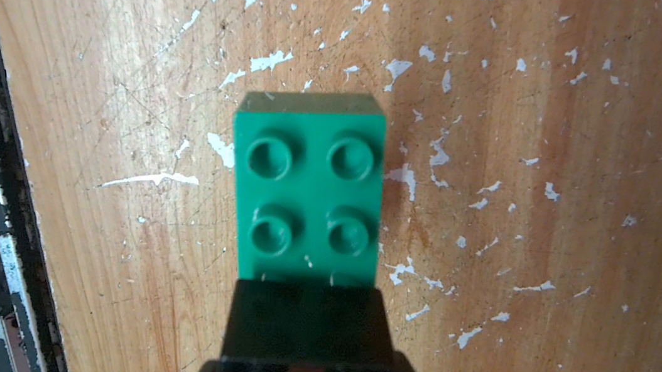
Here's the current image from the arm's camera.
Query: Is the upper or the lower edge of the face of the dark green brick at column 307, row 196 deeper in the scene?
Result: lower
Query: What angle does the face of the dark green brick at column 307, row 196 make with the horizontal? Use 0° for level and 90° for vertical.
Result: 5 deg
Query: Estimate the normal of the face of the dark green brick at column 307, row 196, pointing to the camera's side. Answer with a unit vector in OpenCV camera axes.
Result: (0.01, 0.32, -0.95)
